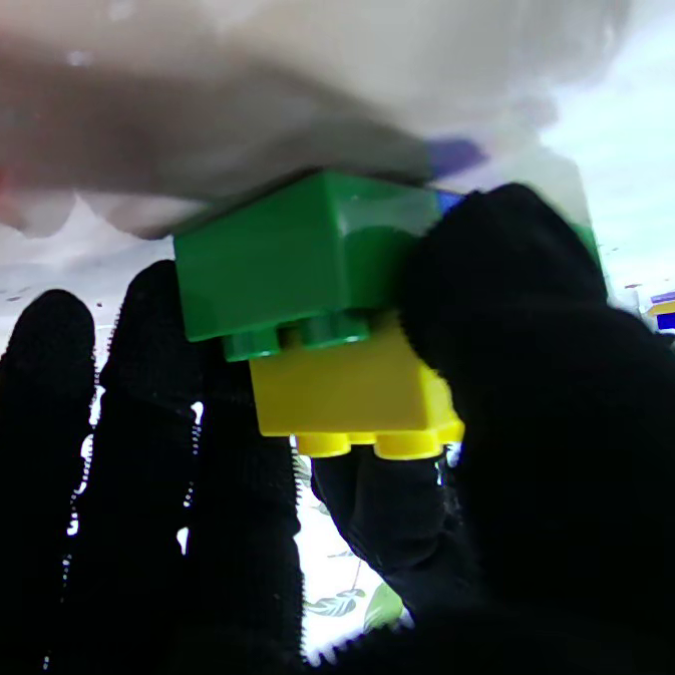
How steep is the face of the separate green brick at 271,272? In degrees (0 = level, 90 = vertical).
86 degrees
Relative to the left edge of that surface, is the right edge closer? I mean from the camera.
Yes
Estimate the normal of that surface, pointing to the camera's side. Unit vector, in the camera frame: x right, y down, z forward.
(-0.41, 0.08, -0.91)
